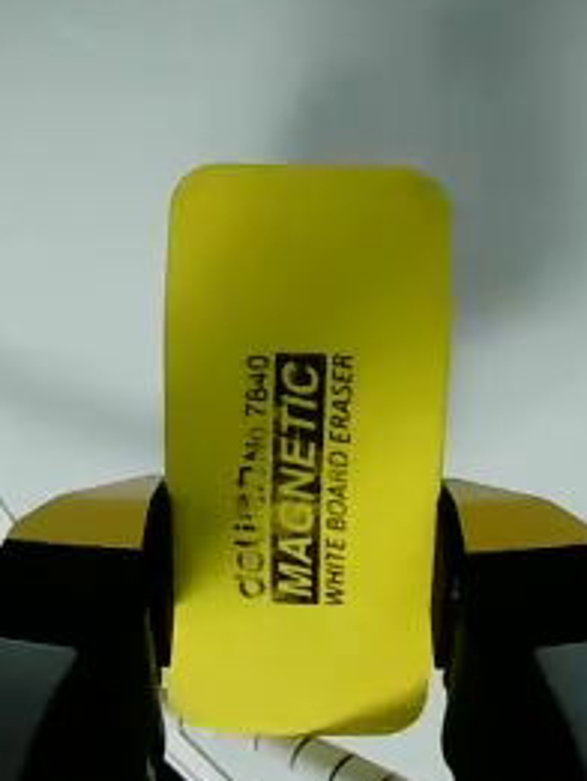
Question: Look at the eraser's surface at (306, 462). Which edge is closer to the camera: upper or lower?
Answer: upper

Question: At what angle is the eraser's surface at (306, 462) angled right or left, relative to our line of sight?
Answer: left by 2 degrees

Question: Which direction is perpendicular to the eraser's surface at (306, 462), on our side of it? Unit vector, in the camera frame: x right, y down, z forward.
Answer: x=-0.05, y=0.12, z=-0.99

